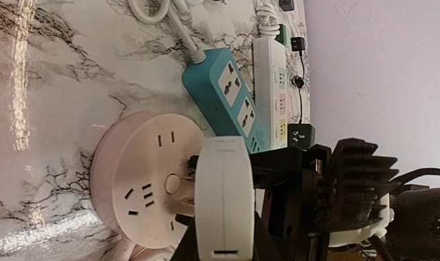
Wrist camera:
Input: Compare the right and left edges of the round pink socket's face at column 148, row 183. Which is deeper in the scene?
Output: Right
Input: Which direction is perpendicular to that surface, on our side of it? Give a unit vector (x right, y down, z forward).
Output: (0.84, 0.04, -0.54)
